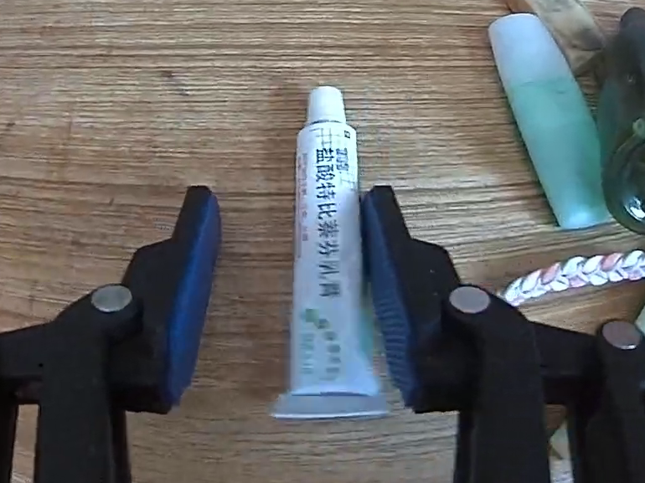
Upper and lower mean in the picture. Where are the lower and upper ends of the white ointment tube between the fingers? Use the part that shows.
335,419 and 320,86
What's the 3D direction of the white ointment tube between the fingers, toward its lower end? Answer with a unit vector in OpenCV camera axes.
x=0.04, y=0.90, z=-0.43
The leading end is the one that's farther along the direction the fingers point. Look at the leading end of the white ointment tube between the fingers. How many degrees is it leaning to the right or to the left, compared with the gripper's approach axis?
0 degrees
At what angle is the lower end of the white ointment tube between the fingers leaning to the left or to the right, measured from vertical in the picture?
3 degrees right
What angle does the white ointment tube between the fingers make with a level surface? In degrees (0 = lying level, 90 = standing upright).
7 degrees
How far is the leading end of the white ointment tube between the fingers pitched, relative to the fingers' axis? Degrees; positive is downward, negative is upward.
-31
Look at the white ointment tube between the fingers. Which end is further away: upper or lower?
Upper
